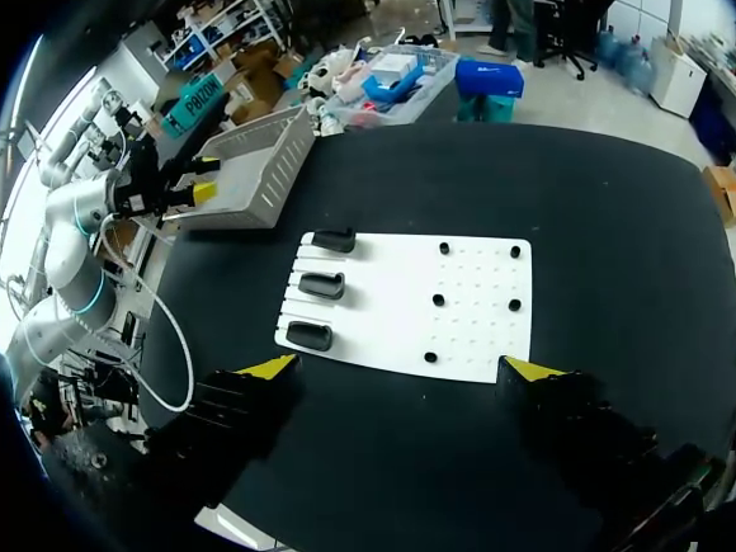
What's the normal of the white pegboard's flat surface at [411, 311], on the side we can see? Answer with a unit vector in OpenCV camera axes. x=-0.35, y=-0.35, z=-0.87
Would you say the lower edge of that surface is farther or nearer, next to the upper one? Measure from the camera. nearer
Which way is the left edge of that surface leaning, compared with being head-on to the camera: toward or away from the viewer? away
